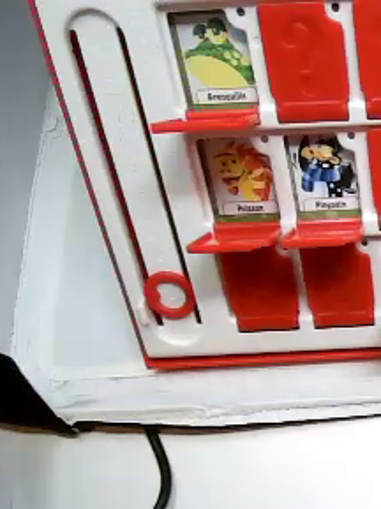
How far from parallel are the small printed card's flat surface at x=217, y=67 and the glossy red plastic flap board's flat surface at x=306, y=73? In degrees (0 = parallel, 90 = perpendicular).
3°
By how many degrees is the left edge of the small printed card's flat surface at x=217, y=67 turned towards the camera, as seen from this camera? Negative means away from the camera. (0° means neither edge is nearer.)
-18
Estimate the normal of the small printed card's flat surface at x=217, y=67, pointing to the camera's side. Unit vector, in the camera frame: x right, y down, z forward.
x=-0.35, y=0.32, z=-0.88
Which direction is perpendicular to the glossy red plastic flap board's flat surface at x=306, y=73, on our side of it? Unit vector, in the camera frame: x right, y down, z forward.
x=-0.33, y=0.28, z=-0.90
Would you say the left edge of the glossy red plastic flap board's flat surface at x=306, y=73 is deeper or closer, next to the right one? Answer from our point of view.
deeper
